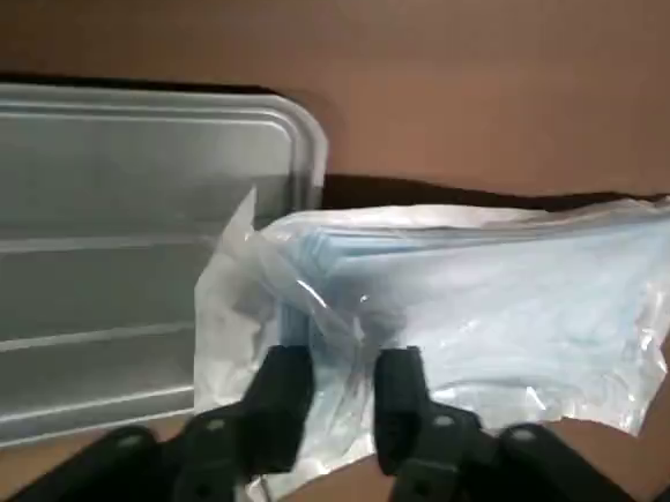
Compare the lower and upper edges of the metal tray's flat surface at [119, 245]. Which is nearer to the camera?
The upper edge
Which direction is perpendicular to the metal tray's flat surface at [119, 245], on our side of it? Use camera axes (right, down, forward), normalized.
x=0.22, y=0.64, z=-0.74
